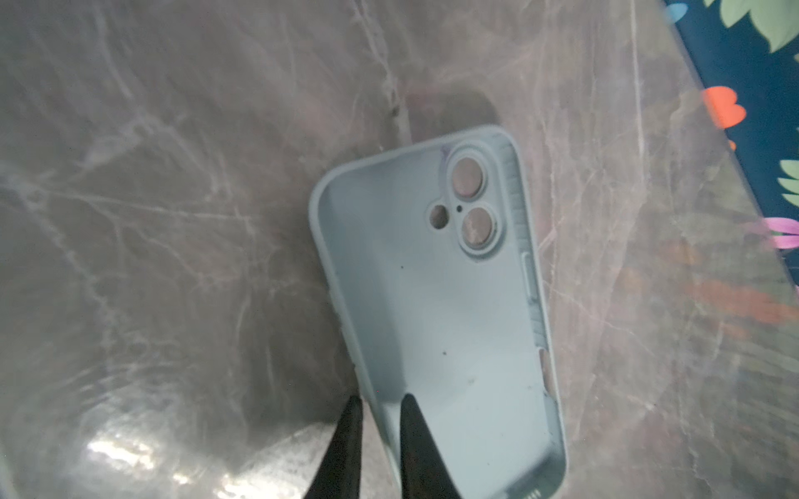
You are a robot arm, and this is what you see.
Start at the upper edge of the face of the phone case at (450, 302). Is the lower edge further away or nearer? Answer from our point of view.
further away
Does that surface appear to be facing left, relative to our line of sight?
no
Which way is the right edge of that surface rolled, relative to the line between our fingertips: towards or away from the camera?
away
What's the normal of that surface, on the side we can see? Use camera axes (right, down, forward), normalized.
(0.40, 0.10, -0.91)
